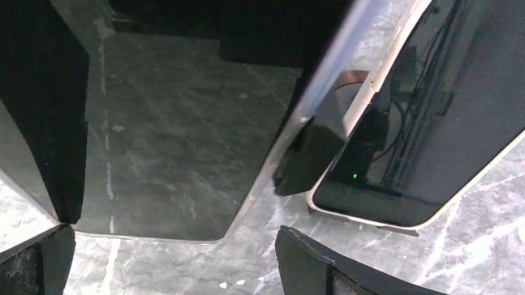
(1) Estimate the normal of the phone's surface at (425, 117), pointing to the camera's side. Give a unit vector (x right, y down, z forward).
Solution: (0.02, 0.62, -0.79)
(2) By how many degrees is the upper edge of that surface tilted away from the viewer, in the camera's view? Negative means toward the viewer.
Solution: -37
